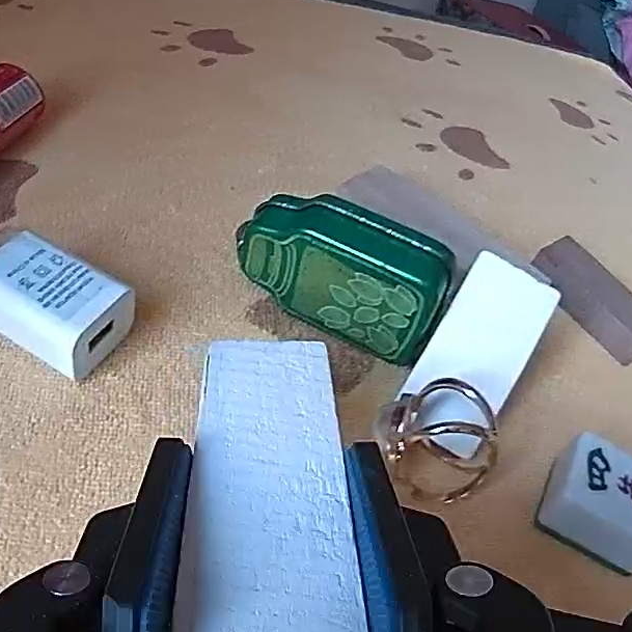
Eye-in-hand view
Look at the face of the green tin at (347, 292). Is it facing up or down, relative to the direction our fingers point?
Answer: down
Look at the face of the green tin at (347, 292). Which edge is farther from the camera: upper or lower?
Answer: lower
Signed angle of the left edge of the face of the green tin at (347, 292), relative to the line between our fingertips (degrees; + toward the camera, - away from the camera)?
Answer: -29
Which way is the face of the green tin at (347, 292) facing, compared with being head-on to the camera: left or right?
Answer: left
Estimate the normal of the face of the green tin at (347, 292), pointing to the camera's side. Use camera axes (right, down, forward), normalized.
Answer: (-0.42, 0.65, -0.63)
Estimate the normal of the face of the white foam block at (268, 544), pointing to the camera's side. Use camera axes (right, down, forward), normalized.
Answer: (0.07, -0.84, -0.53)
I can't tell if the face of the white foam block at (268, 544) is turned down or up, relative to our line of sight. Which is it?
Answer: up
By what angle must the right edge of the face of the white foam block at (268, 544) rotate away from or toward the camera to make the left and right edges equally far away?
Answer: turn it 3° toward the camera
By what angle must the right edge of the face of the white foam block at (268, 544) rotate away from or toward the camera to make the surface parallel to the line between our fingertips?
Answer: turn it 1° toward the camera
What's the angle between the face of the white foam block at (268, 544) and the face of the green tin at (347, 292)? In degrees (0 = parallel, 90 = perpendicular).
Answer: 76°
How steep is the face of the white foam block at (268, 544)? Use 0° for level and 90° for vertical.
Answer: 15°
